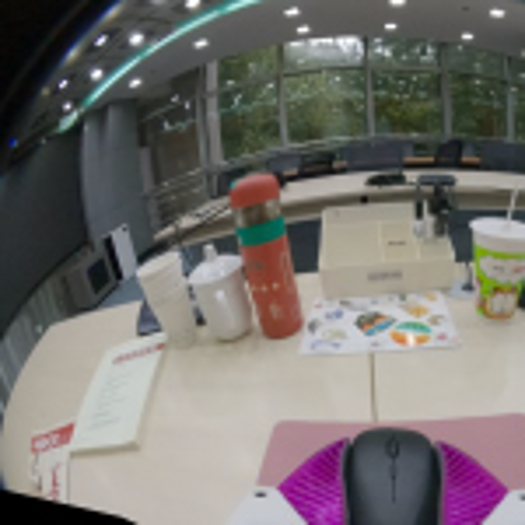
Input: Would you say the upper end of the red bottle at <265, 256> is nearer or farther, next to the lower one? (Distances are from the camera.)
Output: Nearer
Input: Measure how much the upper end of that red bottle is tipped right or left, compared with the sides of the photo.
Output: 11 degrees left
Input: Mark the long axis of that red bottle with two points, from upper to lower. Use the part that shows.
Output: <252, 175> and <285, 336>
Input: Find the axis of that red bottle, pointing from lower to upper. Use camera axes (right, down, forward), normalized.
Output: [-0.22, -0.94, -0.27]
